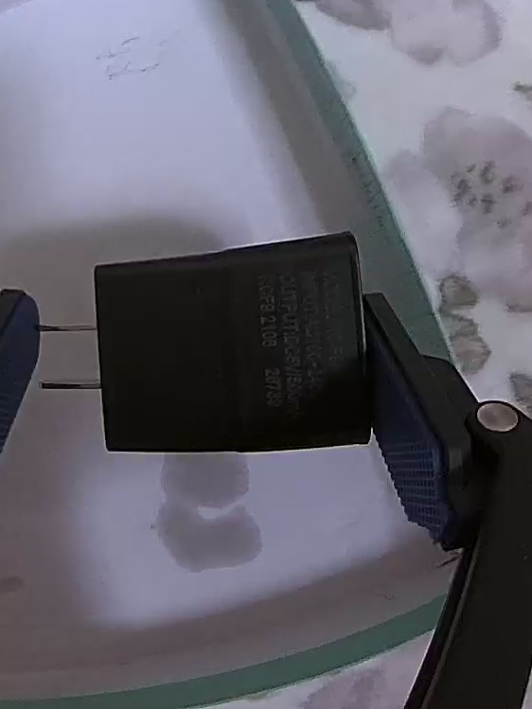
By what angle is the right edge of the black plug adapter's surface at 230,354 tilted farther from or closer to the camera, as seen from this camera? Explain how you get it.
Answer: Normal (right, down, forward): x=-0.03, y=0.12, z=-0.99
Result: Closer by 5°
